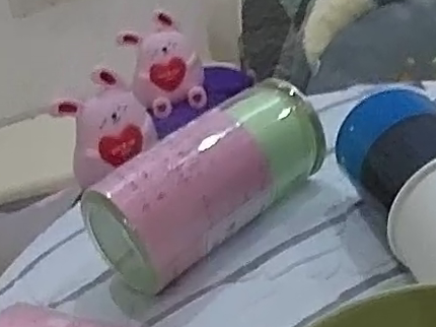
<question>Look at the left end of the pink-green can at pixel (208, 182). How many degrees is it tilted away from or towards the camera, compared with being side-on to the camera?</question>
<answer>towards by 28°</answer>
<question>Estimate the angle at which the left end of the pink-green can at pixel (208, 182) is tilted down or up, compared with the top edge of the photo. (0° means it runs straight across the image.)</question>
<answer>down by 37°</answer>
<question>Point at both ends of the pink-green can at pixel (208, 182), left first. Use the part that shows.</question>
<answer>(107, 262) and (313, 109)</answer>
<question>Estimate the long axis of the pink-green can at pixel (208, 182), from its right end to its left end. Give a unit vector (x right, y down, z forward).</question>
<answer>[-0.72, 0.50, -0.48]</answer>
